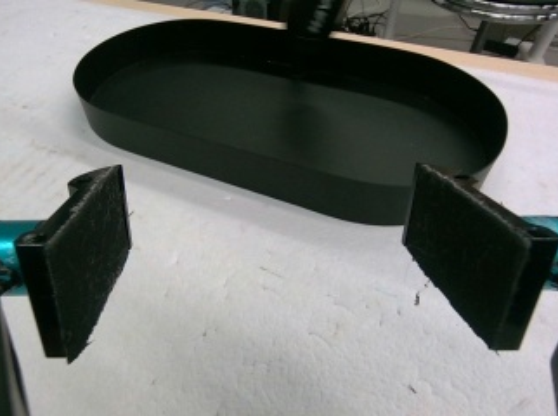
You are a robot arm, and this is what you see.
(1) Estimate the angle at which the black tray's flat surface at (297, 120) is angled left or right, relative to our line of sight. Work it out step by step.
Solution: Normal (right, down, forward): x=0.04, y=-0.66, z=-0.75
Result: 6° right.
